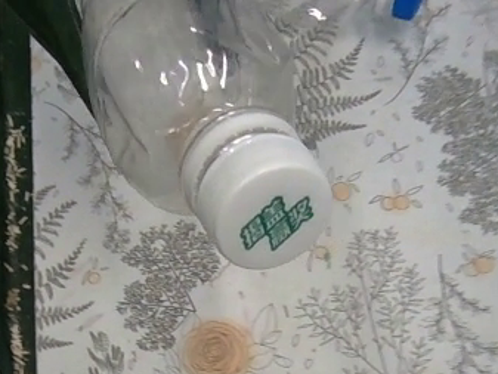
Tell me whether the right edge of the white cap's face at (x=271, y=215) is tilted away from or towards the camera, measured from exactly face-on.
away from the camera
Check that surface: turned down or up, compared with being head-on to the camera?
down
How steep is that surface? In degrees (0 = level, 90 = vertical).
66°
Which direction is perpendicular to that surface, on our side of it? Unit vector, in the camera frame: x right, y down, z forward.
x=0.33, y=0.49, z=-0.80
